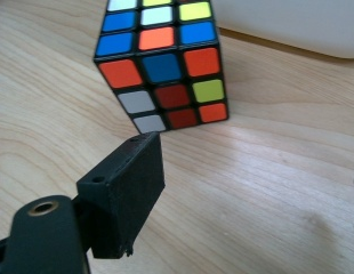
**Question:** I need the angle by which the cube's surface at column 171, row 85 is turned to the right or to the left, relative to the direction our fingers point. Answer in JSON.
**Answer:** {"direction": "right", "degrees": 13}

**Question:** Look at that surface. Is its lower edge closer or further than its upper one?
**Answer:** Further.

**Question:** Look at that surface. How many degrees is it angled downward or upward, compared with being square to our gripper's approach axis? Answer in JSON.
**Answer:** {"direction": "down", "degrees": 36}

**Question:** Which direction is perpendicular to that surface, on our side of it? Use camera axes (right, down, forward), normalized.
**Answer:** (0.03, 0.80, -0.60)

